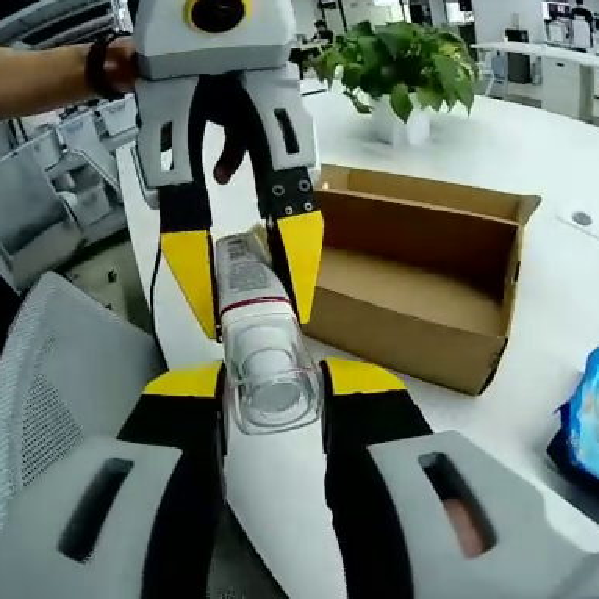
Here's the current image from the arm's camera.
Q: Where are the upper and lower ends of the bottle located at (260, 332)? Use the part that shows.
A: (235, 234) and (287, 429)
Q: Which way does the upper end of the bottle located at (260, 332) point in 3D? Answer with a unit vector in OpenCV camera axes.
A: (-0.27, -0.62, 0.74)
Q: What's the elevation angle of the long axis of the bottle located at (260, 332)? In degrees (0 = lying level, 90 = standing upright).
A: 3°
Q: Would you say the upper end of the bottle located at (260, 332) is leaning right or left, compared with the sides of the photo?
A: left
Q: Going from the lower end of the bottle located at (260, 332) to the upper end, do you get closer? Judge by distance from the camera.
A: no
